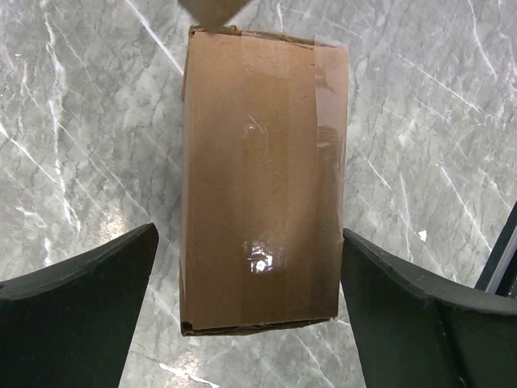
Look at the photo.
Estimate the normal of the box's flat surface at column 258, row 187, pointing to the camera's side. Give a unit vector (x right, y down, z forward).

(0.23, 0.04, -0.97)

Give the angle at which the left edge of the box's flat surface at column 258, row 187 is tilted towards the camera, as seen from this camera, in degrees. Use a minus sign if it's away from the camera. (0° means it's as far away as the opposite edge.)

13

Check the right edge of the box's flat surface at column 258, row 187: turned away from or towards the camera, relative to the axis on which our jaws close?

away

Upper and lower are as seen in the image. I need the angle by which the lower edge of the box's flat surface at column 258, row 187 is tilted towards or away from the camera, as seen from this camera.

away by 1°

